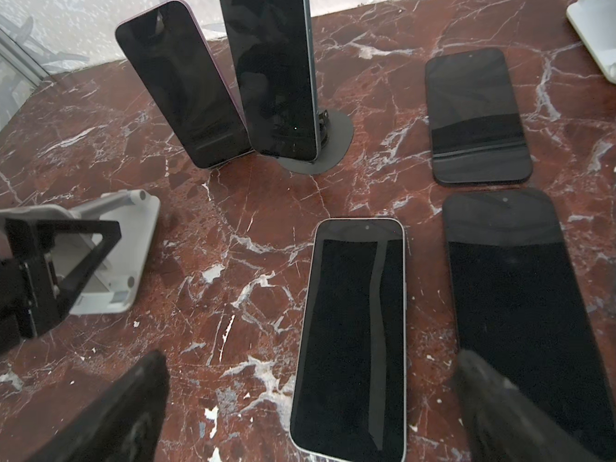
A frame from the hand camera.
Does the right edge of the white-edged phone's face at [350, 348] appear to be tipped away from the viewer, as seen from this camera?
nope
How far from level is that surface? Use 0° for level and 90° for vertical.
3 deg
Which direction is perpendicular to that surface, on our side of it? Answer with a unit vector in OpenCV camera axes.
x=-0.30, y=-0.40, z=-0.87
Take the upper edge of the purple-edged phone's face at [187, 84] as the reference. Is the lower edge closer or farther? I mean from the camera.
farther
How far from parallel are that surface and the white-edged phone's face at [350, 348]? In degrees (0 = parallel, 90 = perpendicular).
69 deg
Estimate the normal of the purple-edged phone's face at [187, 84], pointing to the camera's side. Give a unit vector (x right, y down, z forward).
x=0.09, y=0.66, z=-0.74
